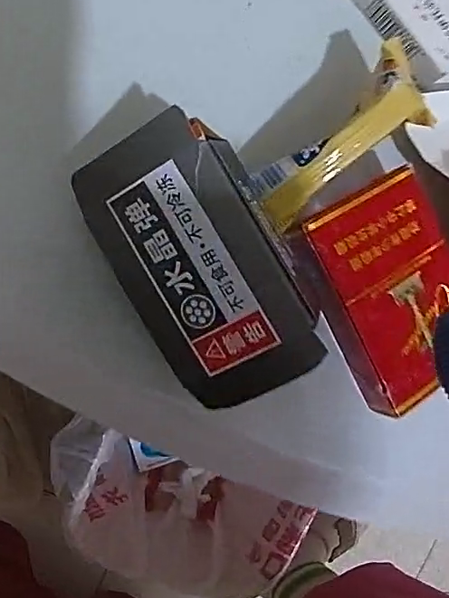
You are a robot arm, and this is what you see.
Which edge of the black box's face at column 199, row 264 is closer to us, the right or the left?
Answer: right
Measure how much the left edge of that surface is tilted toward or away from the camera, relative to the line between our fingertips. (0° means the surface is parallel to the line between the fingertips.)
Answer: away by 15 degrees
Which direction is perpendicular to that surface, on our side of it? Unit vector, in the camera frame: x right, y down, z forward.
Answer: [-0.22, 0.27, -0.94]
